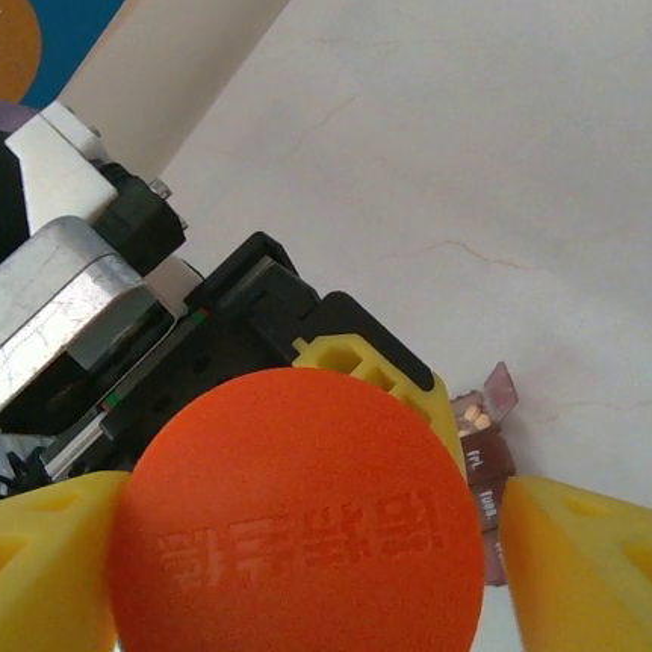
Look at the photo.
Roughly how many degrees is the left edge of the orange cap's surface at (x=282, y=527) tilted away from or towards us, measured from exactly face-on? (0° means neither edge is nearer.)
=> Away from us by 5°
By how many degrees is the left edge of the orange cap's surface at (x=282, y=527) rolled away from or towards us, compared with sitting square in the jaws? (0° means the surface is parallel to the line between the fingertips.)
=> Away from us by 2°
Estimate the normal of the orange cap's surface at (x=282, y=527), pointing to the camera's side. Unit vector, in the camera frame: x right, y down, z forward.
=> x=-0.01, y=-0.28, z=-0.96
